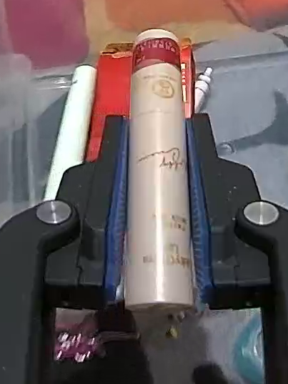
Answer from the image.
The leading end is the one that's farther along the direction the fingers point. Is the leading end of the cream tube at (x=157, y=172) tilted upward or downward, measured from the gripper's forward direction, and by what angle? up by 20 deg
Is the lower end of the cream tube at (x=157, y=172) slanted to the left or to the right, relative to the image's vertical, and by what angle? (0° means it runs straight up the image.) left by 1 deg
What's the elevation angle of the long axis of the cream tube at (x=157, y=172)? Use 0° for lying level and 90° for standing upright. 1 deg
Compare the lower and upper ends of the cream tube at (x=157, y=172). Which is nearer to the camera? lower
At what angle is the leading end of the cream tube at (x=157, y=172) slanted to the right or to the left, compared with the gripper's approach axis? right by 1 deg
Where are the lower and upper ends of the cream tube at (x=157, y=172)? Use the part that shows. (x=155, y=313) and (x=159, y=29)
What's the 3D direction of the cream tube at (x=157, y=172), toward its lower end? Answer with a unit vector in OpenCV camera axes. (-0.03, 0.85, -0.53)
